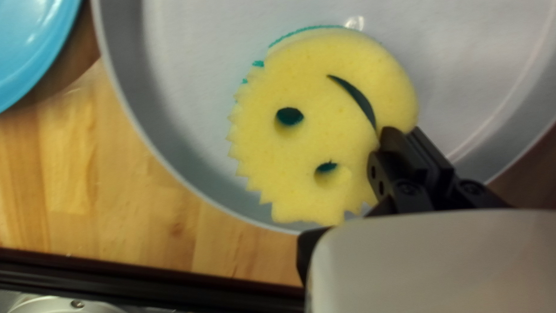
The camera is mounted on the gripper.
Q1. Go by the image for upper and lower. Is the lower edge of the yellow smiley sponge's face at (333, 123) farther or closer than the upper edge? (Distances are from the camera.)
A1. farther

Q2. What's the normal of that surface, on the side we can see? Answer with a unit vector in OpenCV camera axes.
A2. [-0.03, 0.38, -0.93]

